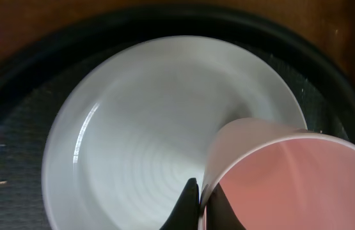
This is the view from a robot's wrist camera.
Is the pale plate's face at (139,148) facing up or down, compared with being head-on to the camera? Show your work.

Normal (right, down, forward): x=0.11, y=0.09, z=-0.99
Result: down

